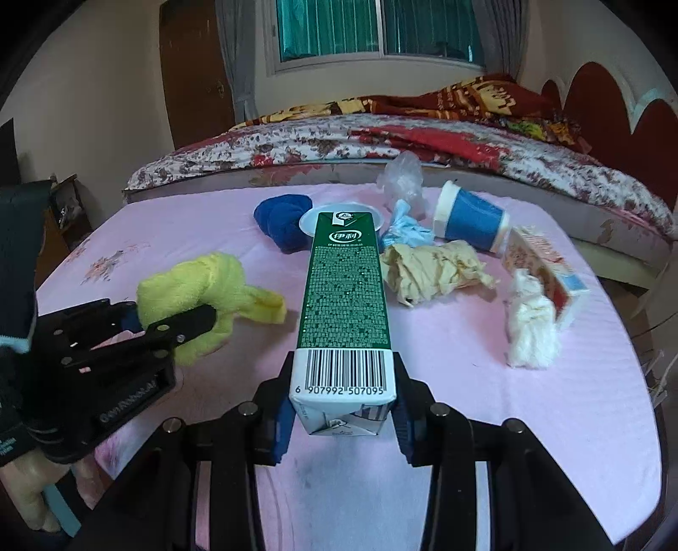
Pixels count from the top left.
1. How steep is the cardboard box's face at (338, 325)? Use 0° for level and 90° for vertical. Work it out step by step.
Normal (right, down, forward): (-0.06, -0.74, -0.67)
Up: (-0.08, -0.77, -0.63)
Result: 3°
